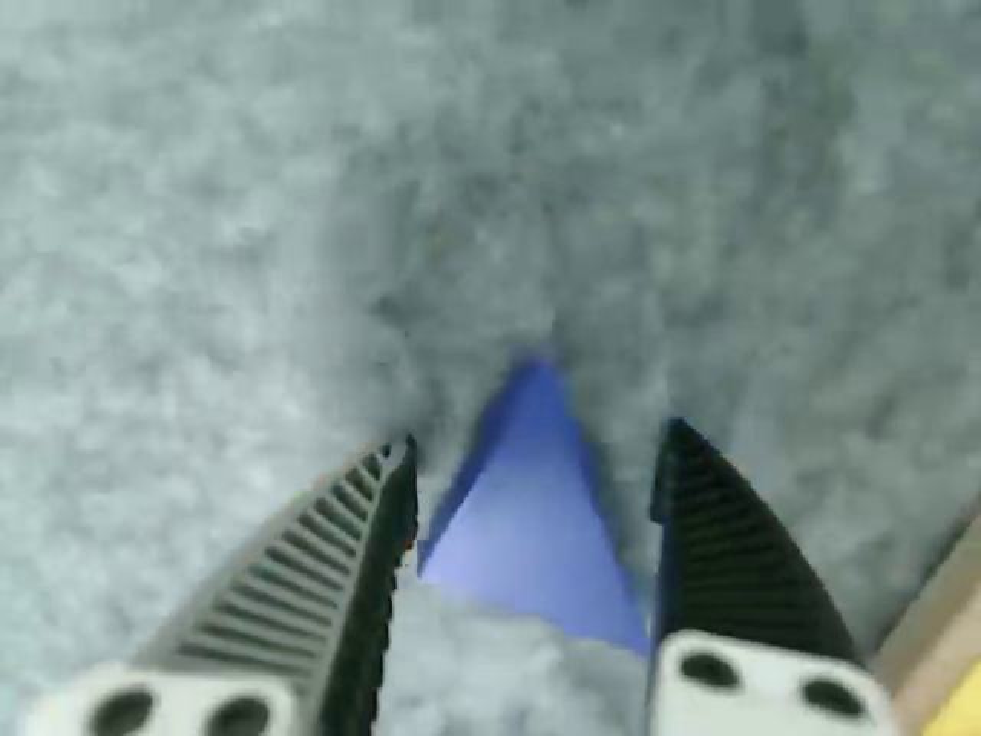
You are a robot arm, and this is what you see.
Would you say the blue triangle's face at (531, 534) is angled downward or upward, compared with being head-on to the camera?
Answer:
down
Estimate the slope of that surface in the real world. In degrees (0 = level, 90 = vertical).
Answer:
3°
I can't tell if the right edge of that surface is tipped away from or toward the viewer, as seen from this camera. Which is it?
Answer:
away
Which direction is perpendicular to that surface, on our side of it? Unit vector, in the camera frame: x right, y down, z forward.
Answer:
(0.07, 0.43, -0.90)
